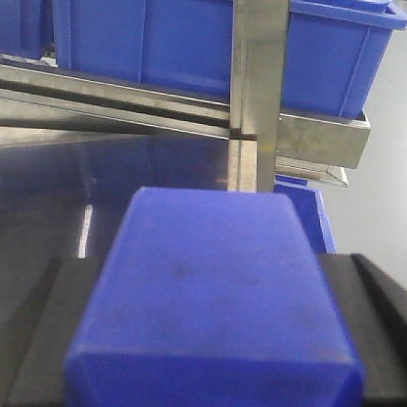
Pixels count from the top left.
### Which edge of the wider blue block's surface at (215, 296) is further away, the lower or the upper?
the upper edge

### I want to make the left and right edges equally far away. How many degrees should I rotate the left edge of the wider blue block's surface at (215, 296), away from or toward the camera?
turn it away from the camera by 1 deg

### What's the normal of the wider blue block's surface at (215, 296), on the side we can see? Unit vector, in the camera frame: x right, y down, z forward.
[0.00, -0.88, -0.48]

